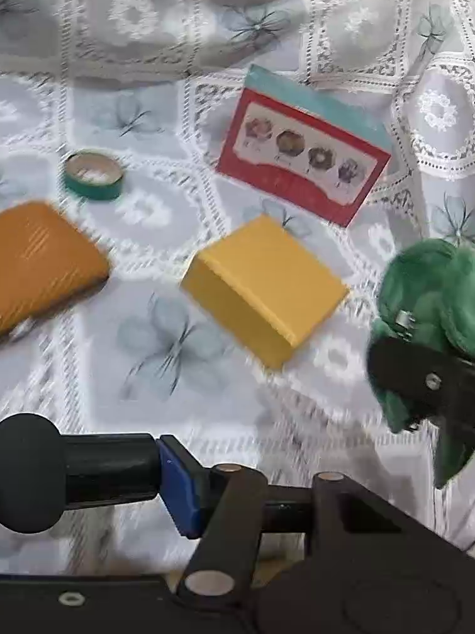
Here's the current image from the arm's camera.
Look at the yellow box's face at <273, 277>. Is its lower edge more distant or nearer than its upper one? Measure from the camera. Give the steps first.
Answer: Normal (right, down, forward): x=0.40, y=-0.59, z=-0.70
Result: nearer
